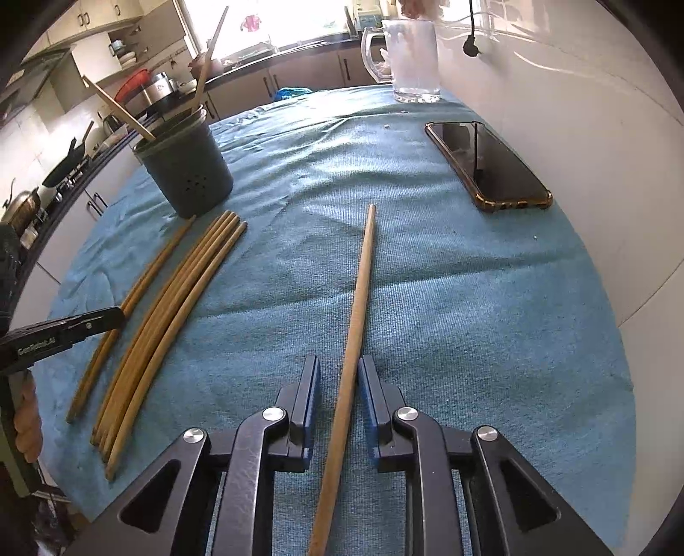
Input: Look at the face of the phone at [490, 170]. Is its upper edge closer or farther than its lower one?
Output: Farther
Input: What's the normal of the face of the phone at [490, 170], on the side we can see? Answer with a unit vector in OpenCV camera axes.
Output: [-0.23, -0.55, -0.80]
